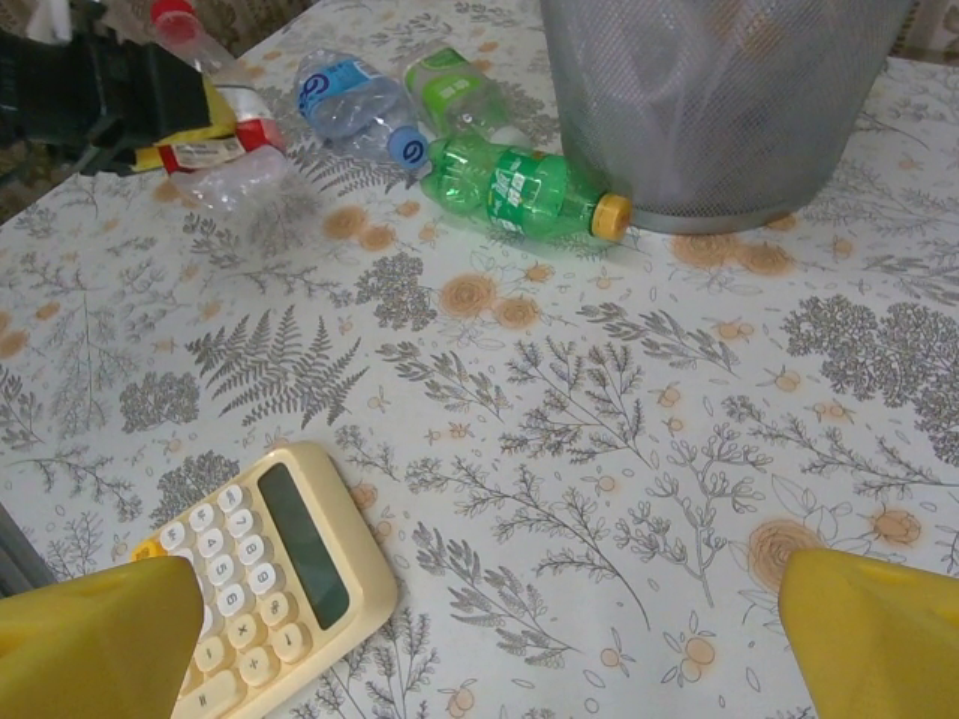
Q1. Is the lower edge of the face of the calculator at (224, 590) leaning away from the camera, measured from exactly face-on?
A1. No

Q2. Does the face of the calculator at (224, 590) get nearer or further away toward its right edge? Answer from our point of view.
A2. Nearer

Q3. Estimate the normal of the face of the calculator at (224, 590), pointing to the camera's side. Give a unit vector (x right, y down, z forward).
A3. x=-0.15, y=-0.58, z=-0.80

